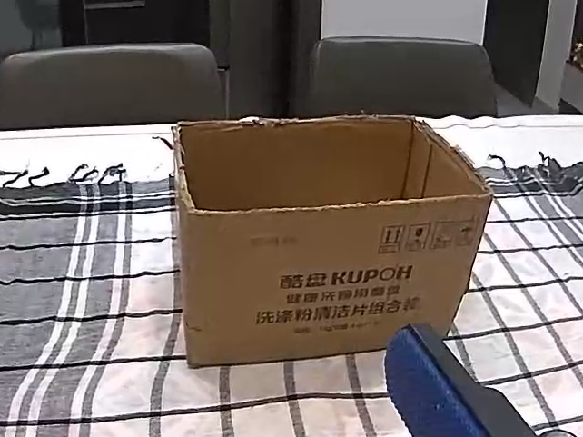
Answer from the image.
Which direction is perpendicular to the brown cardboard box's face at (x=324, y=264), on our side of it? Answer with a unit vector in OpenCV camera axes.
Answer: [0.20, 0.55, -0.81]
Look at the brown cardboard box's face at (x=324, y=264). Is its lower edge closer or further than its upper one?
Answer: Further.
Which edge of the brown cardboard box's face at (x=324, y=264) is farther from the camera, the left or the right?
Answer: Right.
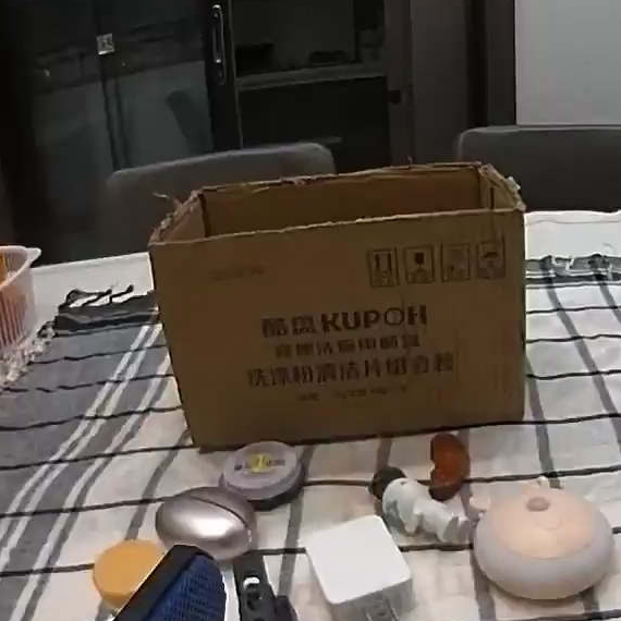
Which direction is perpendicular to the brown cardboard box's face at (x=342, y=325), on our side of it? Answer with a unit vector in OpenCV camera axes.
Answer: [-0.09, 0.41, -0.91]
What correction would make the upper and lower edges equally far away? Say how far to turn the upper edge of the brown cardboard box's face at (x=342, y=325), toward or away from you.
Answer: Turn it away from me by 25 degrees.
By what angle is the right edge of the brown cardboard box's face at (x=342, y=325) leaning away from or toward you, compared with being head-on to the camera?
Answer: Toward by 3 degrees.
